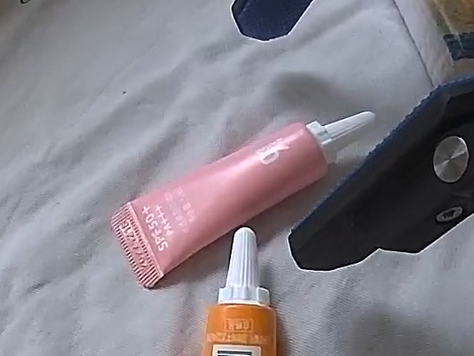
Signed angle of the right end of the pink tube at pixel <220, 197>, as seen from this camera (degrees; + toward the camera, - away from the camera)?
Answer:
2
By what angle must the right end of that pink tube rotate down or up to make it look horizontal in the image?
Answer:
turn it 29 degrees down
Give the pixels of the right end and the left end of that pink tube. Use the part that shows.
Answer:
<320, 142> and <122, 253>
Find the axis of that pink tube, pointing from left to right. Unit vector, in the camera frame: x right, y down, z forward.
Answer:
[0.87, -0.49, 0.01]
